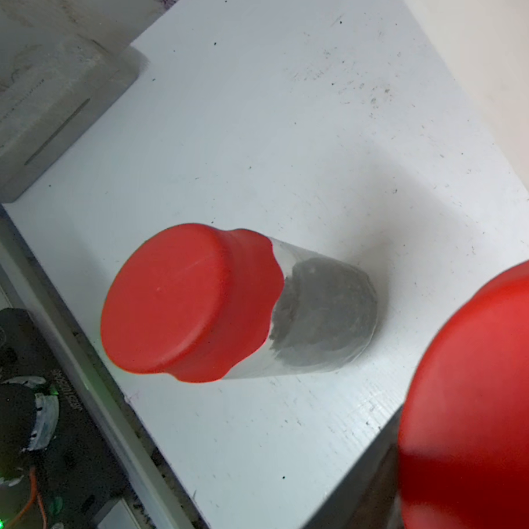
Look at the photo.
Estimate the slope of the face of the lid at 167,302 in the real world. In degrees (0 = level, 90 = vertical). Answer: 0°
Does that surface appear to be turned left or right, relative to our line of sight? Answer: Left
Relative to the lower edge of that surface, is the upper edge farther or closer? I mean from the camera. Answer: Farther
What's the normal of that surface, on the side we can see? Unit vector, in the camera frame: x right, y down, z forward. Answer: (-0.66, -0.23, -0.72)
